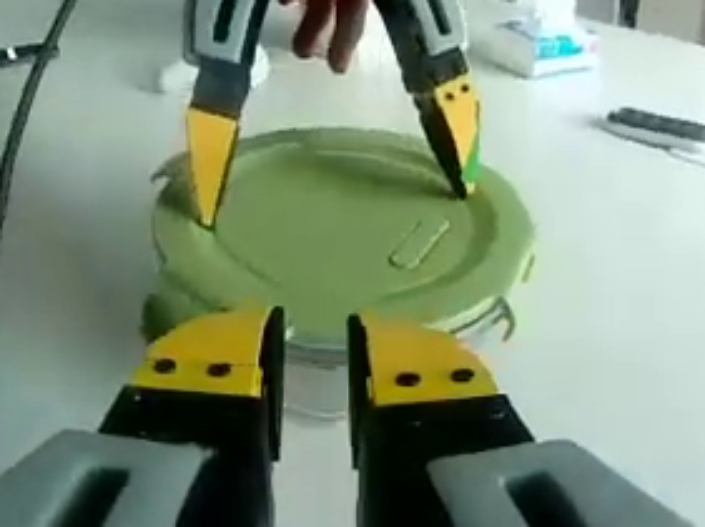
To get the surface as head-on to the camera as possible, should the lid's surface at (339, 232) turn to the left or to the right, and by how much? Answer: Turn it 6 deg left.
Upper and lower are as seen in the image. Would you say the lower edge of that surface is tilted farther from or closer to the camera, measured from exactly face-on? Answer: Closer.
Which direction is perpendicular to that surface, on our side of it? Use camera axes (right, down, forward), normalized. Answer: [0.07, -0.79, -0.61]
